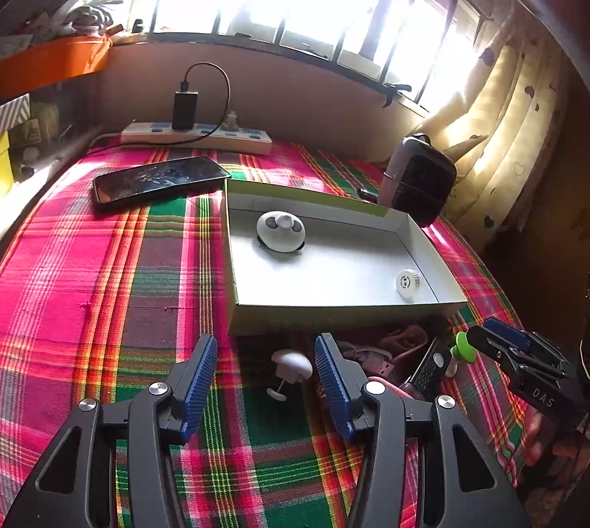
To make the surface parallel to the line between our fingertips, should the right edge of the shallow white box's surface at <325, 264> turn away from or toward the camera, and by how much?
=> turn it toward the camera by 13°
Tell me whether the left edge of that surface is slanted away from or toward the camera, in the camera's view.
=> toward
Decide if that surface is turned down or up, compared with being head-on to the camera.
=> up
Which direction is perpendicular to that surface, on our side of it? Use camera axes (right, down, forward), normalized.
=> [0.32, -0.67, -0.66]
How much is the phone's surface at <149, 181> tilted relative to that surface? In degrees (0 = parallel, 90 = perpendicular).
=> 2°
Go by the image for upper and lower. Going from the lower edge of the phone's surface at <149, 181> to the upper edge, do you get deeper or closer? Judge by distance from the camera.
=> deeper
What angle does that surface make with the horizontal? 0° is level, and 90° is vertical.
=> 0°
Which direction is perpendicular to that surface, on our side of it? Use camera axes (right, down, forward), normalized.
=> [0.31, -0.69, -0.65]
